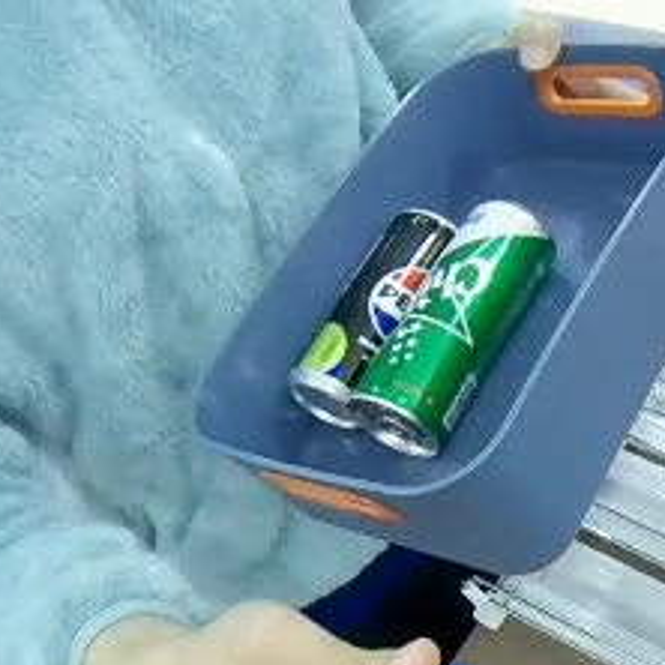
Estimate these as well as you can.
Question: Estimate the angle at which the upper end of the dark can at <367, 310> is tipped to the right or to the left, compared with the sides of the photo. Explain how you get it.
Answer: Ends: upper <434, 213>; lower <305, 410>
Result: right by 33 degrees

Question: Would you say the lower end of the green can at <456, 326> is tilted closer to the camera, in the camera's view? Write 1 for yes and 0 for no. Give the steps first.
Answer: Ends: lower <389, 445>; upper <527, 210>
Axis, upper to lower (right, down, forward): [-0.48, 0.82, -0.33]
Result: 1

